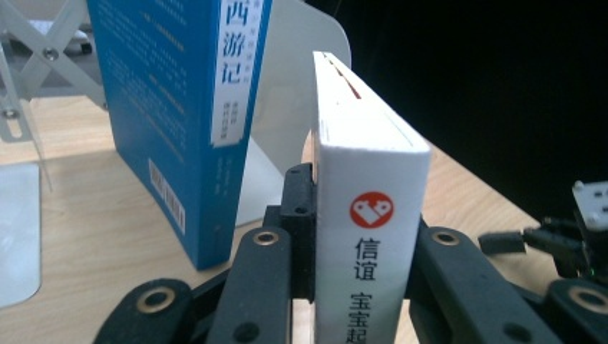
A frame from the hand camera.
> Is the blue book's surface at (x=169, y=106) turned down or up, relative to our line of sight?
down
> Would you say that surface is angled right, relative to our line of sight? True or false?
false
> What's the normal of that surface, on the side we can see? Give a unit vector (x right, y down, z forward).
[-0.72, 0.29, -0.63]
